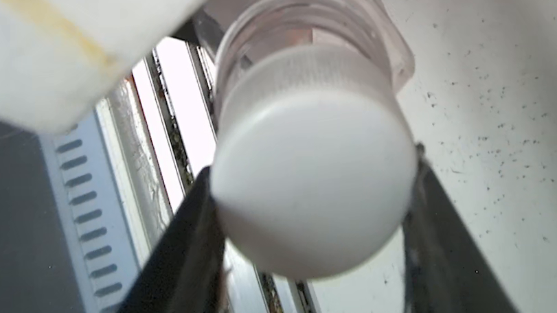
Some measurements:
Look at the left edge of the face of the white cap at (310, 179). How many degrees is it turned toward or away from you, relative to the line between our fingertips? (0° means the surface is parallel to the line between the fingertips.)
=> 4 deg toward.
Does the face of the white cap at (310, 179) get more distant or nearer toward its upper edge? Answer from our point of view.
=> Nearer.
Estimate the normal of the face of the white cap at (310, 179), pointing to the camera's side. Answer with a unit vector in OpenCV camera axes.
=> (0.00, 0.63, -0.78)
